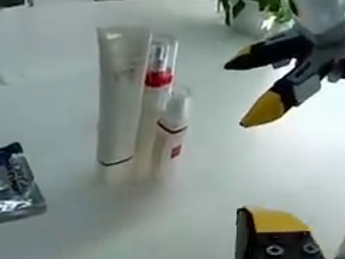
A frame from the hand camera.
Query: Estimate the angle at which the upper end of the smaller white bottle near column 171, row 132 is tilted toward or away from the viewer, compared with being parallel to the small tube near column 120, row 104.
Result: away by 6°
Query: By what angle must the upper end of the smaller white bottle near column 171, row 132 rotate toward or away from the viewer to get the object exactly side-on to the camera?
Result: turn it away from the viewer by 28°
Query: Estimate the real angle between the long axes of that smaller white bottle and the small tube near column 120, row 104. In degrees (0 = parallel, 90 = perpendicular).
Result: 7°
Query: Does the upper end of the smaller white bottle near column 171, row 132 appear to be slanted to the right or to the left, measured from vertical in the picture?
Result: right
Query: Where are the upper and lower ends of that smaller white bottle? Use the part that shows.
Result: column 182, row 85 and column 158, row 178
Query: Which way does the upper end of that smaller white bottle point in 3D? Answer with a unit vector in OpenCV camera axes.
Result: x=0.22, y=-0.86, z=-0.45
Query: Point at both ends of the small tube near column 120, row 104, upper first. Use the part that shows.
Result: column 124, row 26 and column 112, row 181
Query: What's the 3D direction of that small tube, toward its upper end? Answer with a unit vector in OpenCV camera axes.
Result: x=0.16, y=-0.82, z=-0.55
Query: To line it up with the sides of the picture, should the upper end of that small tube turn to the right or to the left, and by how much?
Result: turn it left by 4°
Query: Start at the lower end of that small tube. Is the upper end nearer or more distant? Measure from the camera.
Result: nearer
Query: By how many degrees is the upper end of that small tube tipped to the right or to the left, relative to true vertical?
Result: left by 2°
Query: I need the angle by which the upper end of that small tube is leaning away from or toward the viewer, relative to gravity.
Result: away by 1°
